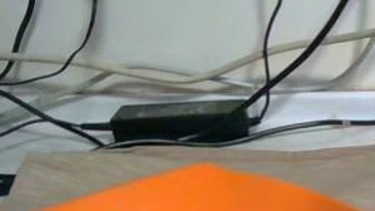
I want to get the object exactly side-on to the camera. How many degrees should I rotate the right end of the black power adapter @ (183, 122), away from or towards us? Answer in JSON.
{"turn": "away", "degrees": 12}

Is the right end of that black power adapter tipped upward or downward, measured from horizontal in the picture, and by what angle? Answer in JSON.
{"direction": "down", "degrees": 1}

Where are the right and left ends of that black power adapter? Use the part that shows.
(249, 123) and (110, 121)

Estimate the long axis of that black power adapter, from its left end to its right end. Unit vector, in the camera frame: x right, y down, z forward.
[0.98, -0.02, -0.20]

